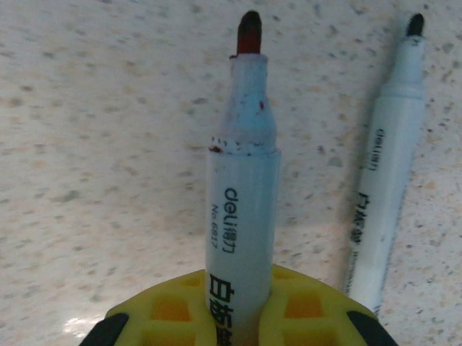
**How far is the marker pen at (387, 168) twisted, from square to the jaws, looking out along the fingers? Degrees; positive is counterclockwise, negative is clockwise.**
-9

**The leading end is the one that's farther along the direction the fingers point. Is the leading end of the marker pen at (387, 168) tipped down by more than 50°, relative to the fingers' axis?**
No.

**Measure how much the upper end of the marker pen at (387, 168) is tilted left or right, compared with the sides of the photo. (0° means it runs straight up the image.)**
Right by 12°.

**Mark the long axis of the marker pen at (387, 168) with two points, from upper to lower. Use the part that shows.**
(420, 13) and (357, 306)

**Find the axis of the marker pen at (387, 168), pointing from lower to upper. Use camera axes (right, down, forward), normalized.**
(0.14, -0.98, -0.12)

